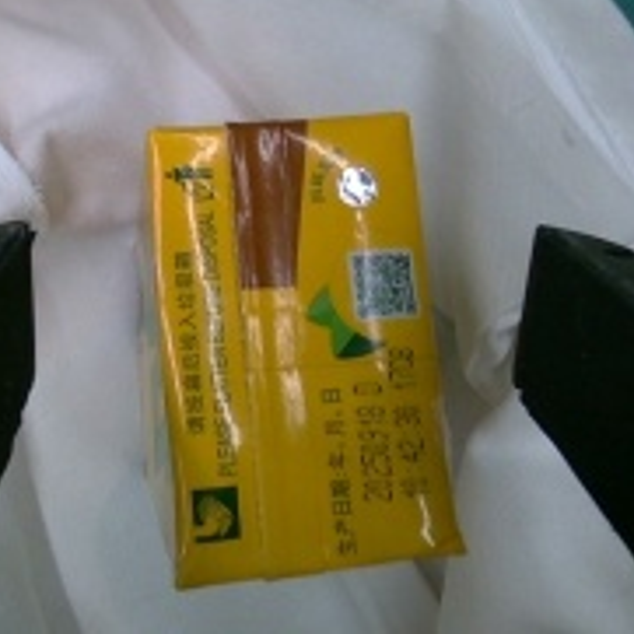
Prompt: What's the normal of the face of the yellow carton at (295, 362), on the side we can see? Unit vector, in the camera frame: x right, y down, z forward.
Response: (0.23, -0.07, -0.97)

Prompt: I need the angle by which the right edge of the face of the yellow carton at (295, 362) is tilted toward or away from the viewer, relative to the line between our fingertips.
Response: 4 degrees away.

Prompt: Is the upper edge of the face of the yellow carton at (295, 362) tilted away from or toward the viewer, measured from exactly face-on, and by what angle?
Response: 1 degree away.

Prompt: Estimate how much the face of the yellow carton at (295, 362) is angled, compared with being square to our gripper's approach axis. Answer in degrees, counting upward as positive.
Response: 29

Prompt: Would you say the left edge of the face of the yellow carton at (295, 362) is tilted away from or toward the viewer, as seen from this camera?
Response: Toward.

